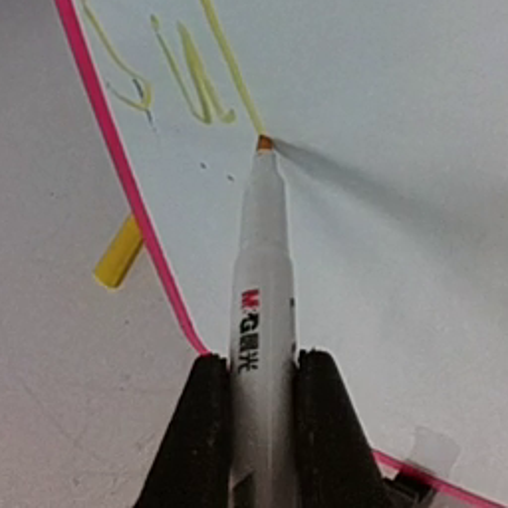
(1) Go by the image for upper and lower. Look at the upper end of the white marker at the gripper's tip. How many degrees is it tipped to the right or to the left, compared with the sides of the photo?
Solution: to the right by 1°
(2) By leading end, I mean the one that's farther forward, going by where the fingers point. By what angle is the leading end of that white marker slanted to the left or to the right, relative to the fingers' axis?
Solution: 0°
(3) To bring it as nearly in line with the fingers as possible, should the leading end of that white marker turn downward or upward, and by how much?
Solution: turn it upward by 1°
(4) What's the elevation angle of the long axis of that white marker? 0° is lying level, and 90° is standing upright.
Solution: 20°
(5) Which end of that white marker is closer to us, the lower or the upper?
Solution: the lower end
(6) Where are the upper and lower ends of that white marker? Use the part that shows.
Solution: (264, 137) and (260, 507)
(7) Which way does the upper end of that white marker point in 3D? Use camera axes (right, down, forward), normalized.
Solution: (0.02, -0.70, 0.72)
